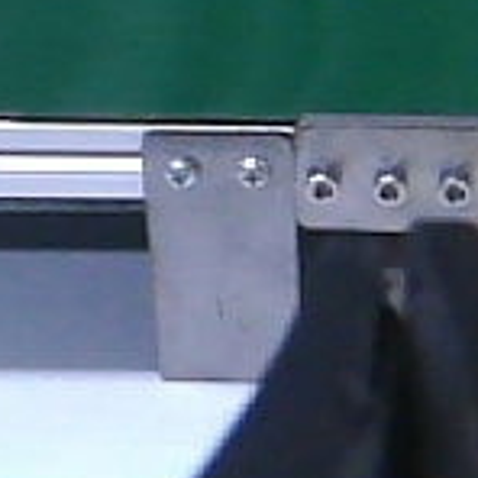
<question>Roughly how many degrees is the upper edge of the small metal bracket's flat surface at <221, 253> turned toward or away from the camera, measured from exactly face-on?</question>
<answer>Toward by 39 deg.</answer>
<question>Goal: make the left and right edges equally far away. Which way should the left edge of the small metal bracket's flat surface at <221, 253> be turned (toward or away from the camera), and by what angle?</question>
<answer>Turn it toward the camera by 9 deg.</answer>
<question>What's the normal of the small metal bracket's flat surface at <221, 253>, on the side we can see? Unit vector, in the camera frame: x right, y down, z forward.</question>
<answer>(-0.12, 0.61, -0.78)</answer>
